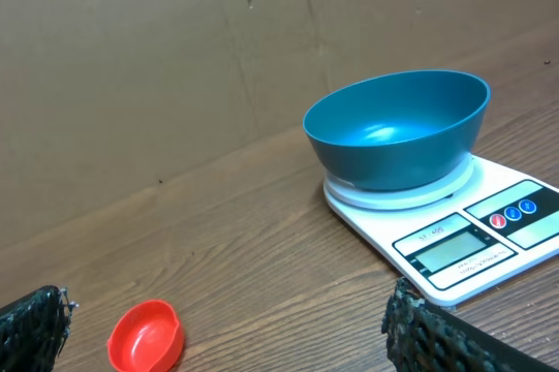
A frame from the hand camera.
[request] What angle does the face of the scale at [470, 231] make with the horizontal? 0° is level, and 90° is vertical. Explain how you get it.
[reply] Normal (right, down, forward): x=-0.21, y=-0.77, z=-0.60
Up: x=-0.25, y=-0.82, z=-0.52
Result: 6 degrees
